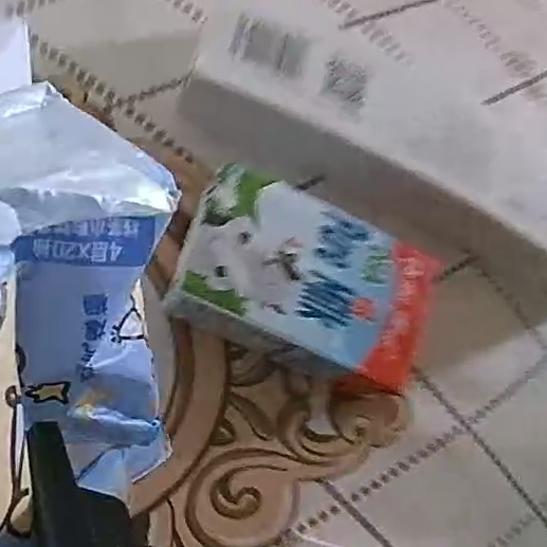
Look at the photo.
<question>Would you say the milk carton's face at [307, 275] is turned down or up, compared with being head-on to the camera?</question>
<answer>up</answer>
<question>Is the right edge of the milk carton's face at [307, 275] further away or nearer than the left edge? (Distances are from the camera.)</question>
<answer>further away</answer>
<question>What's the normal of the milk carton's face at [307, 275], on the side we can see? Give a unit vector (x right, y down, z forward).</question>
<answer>(0.34, -0.23, -0.91)</answer>
